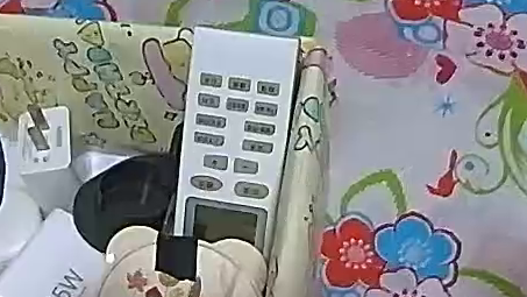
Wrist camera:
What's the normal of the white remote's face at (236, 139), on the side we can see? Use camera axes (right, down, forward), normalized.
[-0.14, 0.21, -0.97]
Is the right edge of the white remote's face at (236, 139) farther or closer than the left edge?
closer
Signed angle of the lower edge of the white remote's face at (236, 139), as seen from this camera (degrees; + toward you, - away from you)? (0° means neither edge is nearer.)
-12
